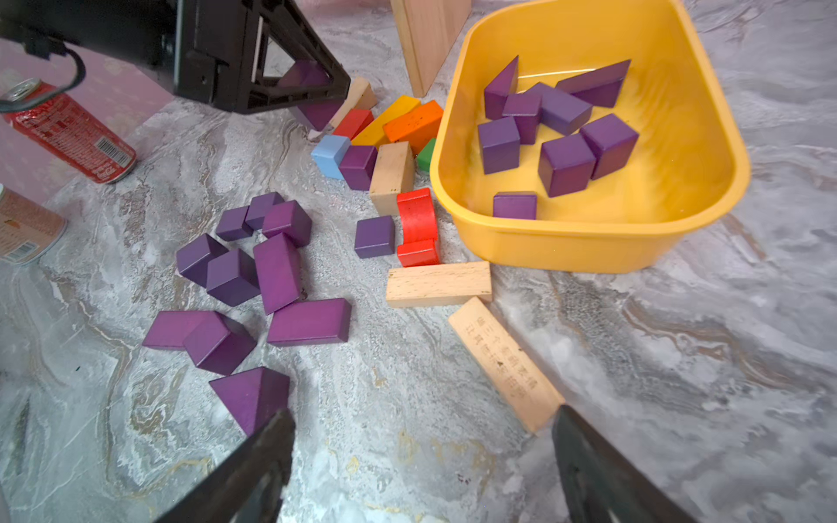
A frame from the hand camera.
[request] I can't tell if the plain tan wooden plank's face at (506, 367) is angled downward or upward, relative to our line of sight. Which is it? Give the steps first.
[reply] Normal (right, down, forward): x=-0.24, y=-0.51, z=-0.83
Result: Upward
